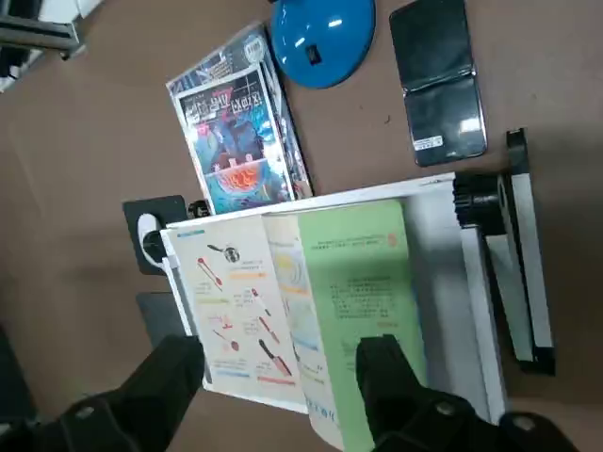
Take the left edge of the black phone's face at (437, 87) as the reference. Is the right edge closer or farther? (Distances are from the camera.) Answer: closer
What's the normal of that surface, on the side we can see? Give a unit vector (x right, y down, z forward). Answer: [-0.55, 0.23, -0.80]
